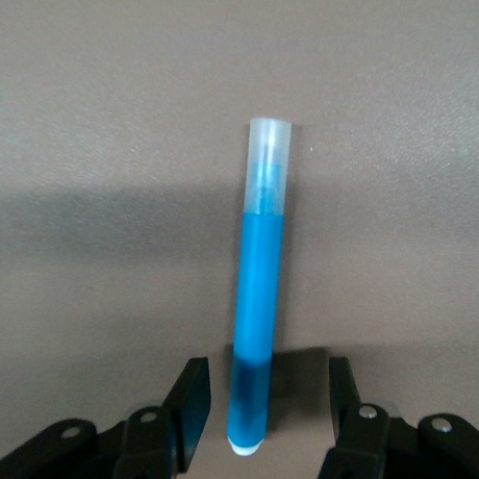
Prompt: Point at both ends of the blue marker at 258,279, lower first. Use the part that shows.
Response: 244,455 and 272,118

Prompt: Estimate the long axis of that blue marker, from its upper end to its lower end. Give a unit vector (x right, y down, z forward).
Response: x=-0.07, y=0.99, z=0.11

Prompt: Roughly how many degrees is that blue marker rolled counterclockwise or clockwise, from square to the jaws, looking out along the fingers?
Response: 6 degrees clockwise

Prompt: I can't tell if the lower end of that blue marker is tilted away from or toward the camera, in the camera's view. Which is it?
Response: away

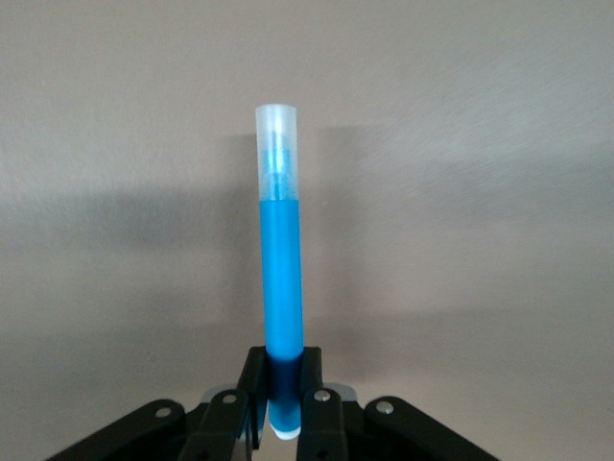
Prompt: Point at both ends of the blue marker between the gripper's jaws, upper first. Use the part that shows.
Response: 277,105 and 286,439

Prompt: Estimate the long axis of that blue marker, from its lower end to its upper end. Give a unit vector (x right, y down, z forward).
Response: x=-0.02, y=-1.00, z=-0.05

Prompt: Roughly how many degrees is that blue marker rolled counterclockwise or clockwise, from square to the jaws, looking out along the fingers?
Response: 1 degree counterclockwise

